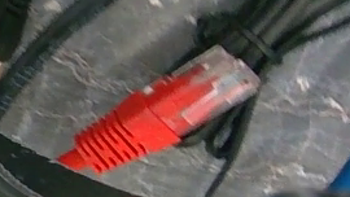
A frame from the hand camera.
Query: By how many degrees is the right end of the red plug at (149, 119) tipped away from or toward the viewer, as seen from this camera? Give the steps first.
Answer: Ends: right (245, 63); left (64, 169)
Axis, left to right (right, down, forward): x=0.81, y=-0.58, z=-0.11
Result: toward the viewer by 9 degrees
